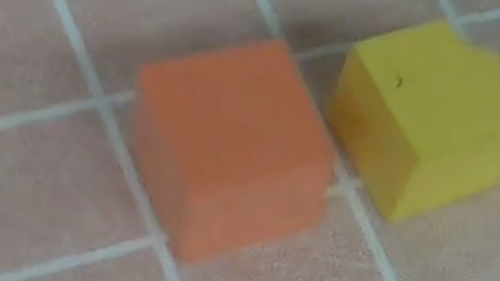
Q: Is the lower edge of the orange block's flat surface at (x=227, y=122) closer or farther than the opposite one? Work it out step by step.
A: Normal (right, down, forward): [0.07, -0.46, -0.88]
Result: Closer
